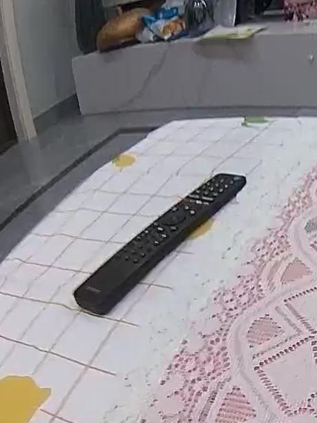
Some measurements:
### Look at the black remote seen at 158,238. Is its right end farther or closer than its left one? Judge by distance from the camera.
farther

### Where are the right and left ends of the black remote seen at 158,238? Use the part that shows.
240,172 and 82,310

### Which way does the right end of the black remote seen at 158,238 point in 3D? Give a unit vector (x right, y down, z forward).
(0.67, -0.49, 0.56)

